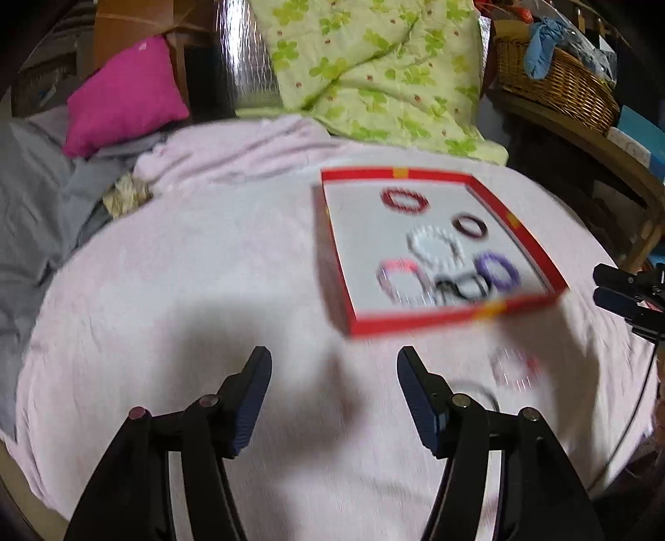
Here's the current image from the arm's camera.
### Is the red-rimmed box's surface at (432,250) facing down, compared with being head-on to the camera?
No.

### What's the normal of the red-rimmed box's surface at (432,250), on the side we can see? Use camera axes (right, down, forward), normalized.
x=0.01, y=-0.70, z=-0.72

